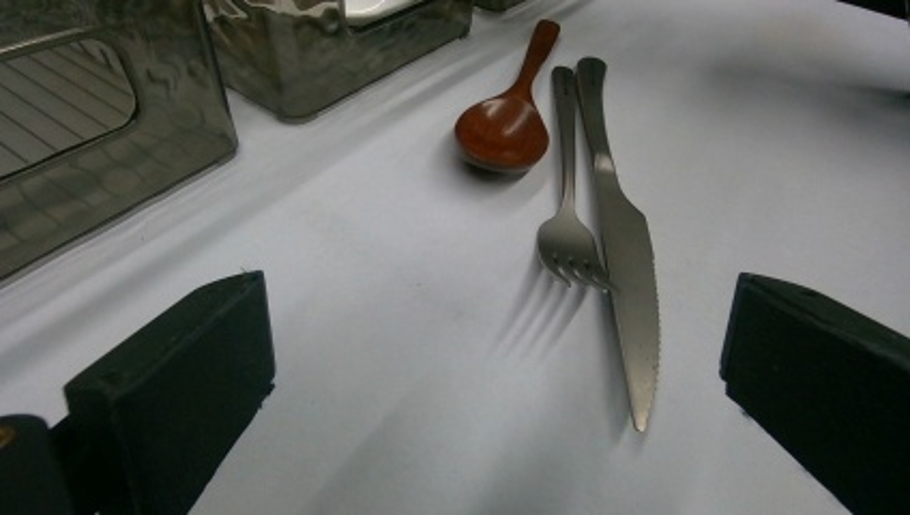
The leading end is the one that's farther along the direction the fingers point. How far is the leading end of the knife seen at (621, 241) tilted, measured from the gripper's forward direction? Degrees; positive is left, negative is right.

-5

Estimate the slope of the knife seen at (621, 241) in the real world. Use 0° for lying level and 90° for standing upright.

0 degrees.

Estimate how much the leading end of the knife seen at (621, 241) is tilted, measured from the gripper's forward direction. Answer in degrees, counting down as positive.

-31

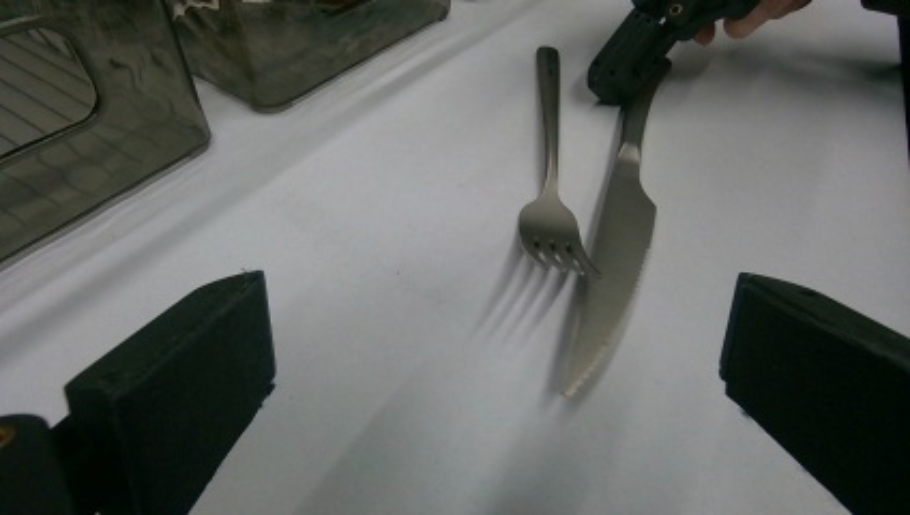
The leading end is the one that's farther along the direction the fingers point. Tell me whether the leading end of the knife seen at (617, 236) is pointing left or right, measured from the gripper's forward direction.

Right.

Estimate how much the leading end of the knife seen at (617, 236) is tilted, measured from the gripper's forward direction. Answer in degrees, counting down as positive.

-30

